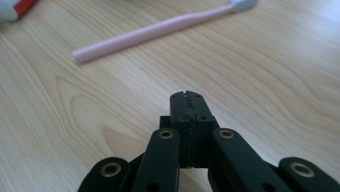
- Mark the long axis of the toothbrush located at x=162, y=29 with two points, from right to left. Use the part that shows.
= x=257, y=0 and x=73, y=56
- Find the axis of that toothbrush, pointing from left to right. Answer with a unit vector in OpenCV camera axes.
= (0.94, -0.33, 0.10)
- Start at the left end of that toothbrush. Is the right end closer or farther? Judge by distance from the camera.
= farther
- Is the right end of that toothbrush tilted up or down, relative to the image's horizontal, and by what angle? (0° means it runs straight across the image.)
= 17 deg up
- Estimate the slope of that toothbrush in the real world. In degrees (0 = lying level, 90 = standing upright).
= 1 deg
